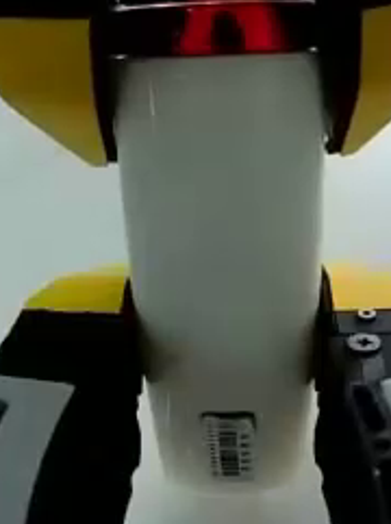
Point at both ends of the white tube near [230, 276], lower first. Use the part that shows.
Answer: [232, 490] and [225, 56]
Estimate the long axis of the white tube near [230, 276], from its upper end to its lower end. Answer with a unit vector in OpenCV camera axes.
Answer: x=0.04, y=0.89, z=0.46
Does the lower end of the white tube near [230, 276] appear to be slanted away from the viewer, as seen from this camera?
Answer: yes
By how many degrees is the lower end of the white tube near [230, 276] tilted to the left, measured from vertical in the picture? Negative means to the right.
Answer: -1
